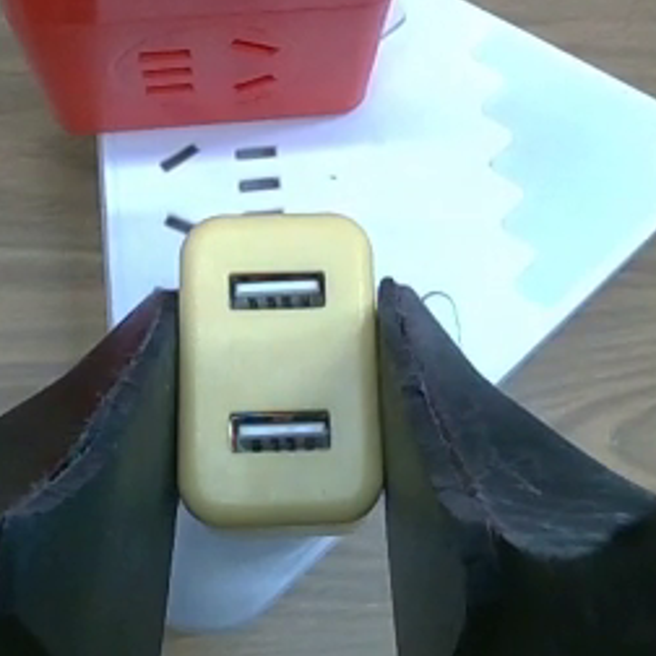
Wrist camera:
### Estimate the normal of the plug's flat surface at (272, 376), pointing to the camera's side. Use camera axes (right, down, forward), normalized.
(0.08, -0.21, -0.97)

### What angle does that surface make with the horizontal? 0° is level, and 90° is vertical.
13 deg

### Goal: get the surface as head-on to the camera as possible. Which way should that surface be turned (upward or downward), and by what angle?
Turn it down by 10 deg

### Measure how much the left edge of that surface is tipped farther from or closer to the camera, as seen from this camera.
Closer by 2 deg

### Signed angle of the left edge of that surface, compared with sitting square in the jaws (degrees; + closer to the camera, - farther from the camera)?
5

